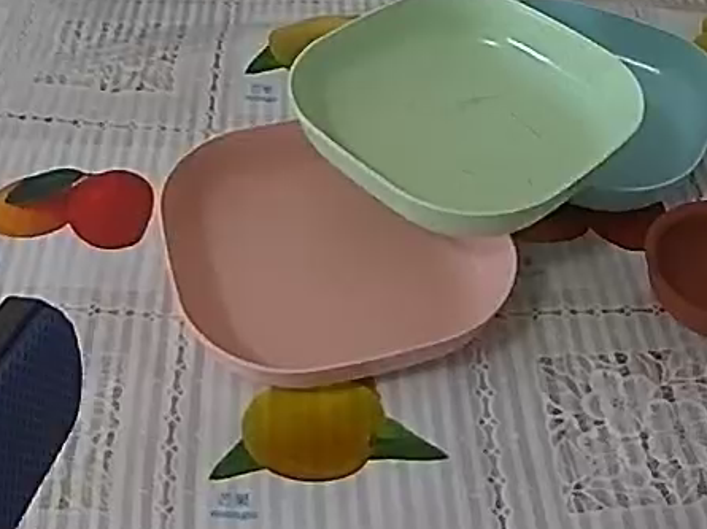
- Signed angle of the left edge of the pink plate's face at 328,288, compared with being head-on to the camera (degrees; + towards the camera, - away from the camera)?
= -5
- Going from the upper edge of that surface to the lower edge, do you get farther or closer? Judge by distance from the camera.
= Closer
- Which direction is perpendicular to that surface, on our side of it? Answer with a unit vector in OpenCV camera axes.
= x=-0.05, y=-0.62, z=-0.79
